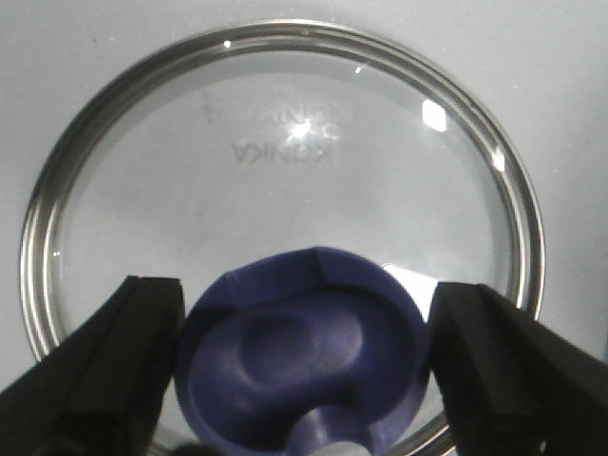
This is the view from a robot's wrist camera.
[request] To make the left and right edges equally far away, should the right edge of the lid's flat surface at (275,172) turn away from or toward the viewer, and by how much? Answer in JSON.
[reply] {"turn": "none", "degrees": 0}
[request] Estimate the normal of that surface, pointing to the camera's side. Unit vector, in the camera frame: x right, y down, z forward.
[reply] [0.07, 0.25, -0.97]
